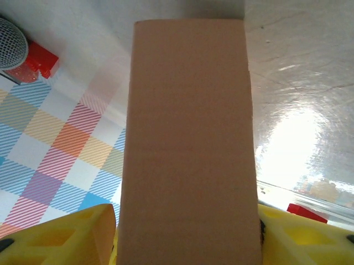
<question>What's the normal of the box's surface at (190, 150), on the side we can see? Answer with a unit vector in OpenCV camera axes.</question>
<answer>(-0.03, -0.20, -0.98)</answer>
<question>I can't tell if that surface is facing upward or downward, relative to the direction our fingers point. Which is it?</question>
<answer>upward</answer>
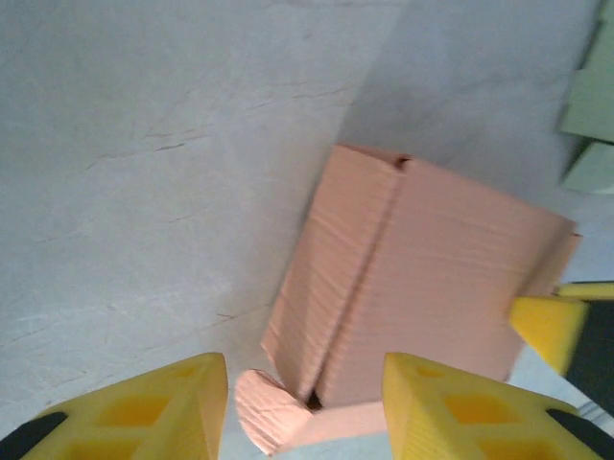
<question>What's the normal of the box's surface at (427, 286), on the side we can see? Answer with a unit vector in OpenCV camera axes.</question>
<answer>(0.50, 0.31, -0.81)</answer>
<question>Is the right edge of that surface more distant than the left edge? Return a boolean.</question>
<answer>true</answer>
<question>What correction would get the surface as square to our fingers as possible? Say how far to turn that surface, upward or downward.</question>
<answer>turn it 4° downward</answer>
